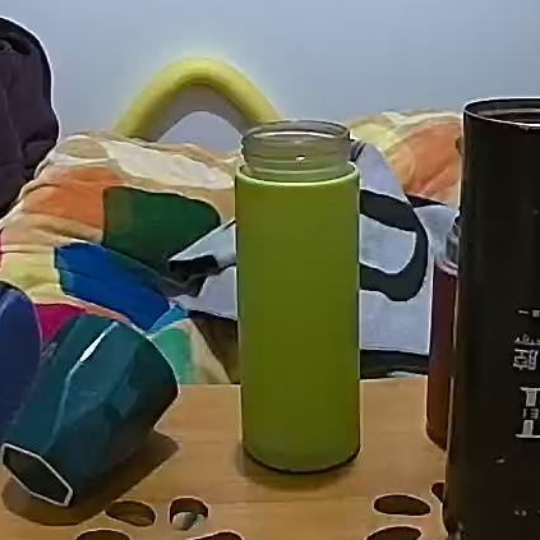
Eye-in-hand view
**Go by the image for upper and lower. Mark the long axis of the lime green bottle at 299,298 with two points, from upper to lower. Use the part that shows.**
297,121 and 303,474

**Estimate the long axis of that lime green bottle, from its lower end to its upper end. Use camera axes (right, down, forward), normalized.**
[-0.02, -0.93, -0.36]

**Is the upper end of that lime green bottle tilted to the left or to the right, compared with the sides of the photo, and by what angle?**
left by 1°

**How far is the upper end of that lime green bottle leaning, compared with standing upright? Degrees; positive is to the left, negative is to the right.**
0

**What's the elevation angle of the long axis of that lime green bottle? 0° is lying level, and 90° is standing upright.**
88°

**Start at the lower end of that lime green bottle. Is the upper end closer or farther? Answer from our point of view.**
closer

